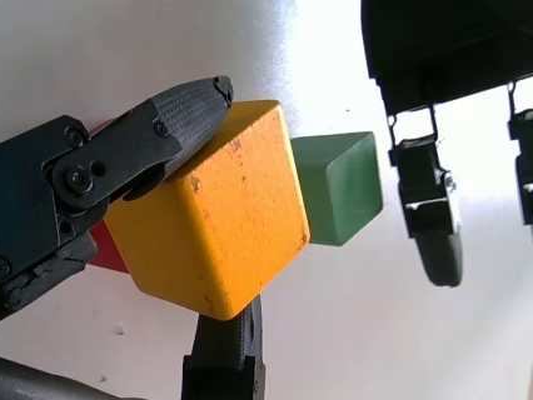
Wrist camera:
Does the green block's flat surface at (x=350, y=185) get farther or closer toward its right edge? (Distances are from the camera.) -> Farther
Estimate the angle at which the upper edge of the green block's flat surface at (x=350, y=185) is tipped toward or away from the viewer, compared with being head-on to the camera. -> 4 degrees toward
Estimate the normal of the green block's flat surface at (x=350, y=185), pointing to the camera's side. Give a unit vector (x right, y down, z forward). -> [0.72, 0.04, -0.69]
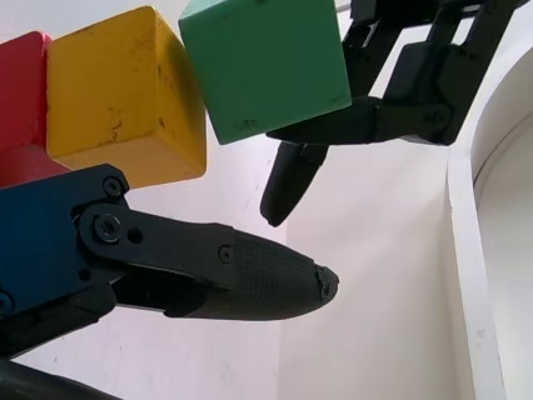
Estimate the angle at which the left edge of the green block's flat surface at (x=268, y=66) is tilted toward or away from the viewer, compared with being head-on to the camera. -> 1 degree away
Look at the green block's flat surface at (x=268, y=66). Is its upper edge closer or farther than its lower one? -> Closer
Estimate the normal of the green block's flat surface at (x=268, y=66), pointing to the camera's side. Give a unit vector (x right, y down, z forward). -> [-0.03, 0.51, -0.86]
